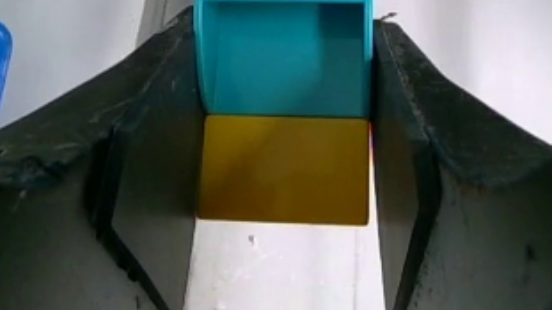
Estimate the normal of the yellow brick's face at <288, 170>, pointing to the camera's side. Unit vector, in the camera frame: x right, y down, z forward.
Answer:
x=-0.14, y=0.10, z=-0.99
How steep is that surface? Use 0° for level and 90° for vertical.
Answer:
44°.
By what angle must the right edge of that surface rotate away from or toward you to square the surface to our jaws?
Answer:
Turn it away from me by 4°.
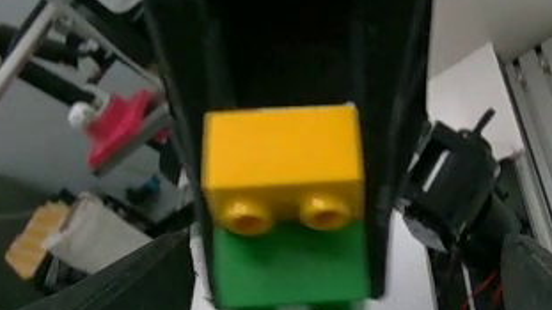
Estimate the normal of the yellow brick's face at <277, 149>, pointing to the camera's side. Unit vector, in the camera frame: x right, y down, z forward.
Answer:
x=-0.11, y=-0.58, z=-0.81
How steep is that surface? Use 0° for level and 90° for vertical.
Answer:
41°.
